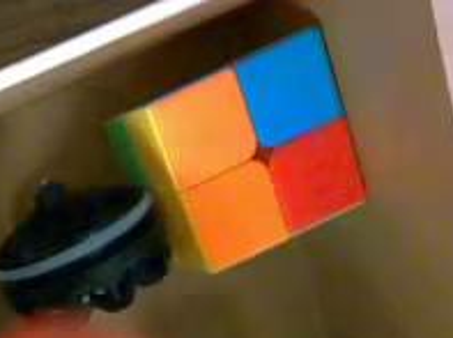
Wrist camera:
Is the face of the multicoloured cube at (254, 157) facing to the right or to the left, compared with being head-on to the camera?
To the right
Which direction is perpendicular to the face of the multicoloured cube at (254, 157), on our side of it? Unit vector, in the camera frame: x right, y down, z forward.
x=0.35, y=-0.01, z=-0.94
